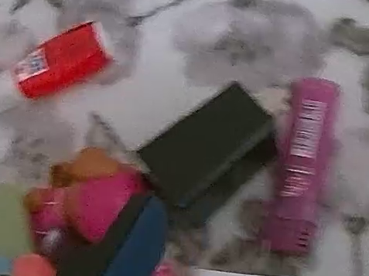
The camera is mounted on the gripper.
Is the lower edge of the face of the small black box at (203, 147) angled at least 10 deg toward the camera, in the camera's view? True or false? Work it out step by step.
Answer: Normal (right, down, forward): (-0.13, -0.40, -0.91)
Result: true
